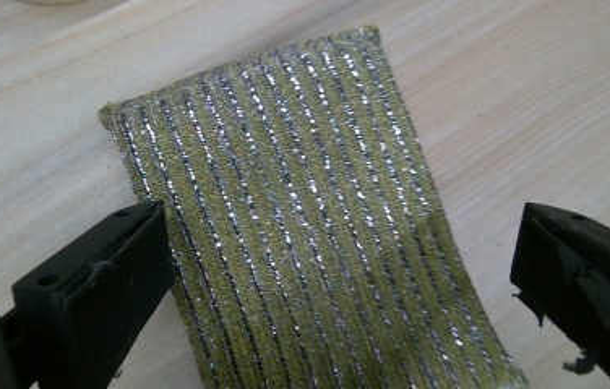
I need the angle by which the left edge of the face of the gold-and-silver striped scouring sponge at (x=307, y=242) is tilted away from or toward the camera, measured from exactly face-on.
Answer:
7° toward the camera
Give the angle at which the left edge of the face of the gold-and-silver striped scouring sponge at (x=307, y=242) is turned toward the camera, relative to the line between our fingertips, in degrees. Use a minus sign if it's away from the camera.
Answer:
7
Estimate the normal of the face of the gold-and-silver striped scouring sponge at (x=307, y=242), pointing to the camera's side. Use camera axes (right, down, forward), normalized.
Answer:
(0.12, -0.14, -0.98)
